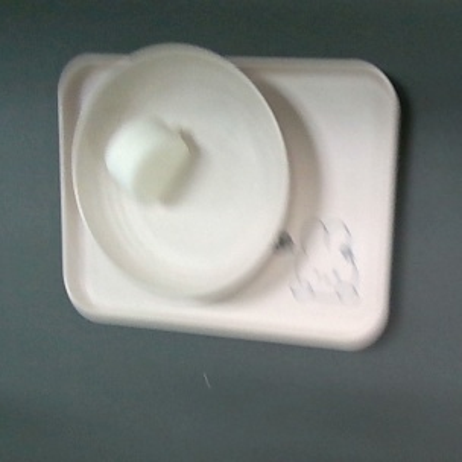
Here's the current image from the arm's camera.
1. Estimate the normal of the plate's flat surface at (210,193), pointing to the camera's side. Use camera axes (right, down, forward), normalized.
(-0.54, -0.04, -0.84)
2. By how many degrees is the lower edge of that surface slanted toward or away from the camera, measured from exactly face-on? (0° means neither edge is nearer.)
6° toward
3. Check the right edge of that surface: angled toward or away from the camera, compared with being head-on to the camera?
Toward
